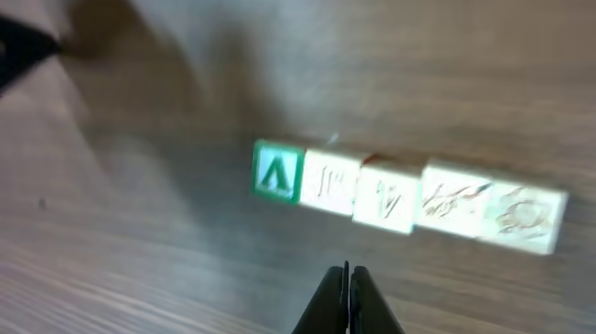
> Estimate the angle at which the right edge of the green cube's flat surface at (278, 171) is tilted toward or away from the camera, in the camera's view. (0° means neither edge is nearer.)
toward by 29°
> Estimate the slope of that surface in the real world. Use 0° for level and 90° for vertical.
0°
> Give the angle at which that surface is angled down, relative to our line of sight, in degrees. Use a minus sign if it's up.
11
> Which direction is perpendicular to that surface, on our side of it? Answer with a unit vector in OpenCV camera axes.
x=-0.43, y=0.16, z=-0.89
